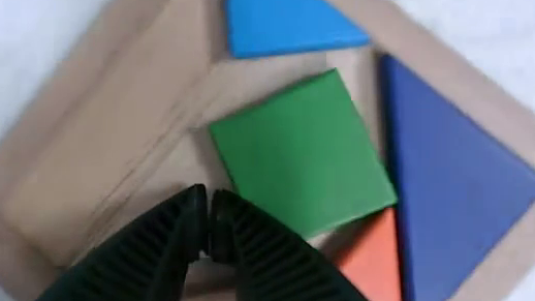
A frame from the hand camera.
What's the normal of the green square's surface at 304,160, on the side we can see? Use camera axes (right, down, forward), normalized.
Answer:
x=0.01, y=0.05, z=-1.00
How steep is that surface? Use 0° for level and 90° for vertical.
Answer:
2 degrees
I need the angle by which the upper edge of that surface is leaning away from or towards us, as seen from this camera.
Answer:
4 degrees towards us
